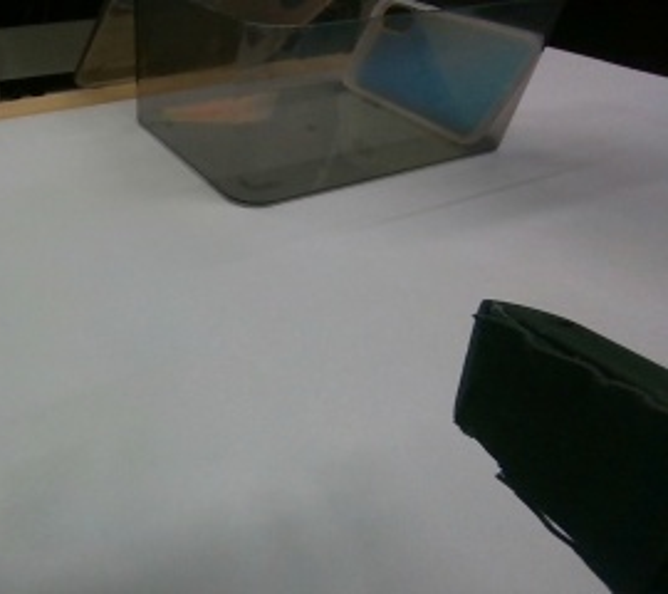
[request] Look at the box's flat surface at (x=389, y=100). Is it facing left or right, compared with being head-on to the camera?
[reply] right
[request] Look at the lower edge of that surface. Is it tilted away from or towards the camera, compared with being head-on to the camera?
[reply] away
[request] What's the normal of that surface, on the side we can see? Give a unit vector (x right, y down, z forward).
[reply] [0.62, 0.58, -0.52]
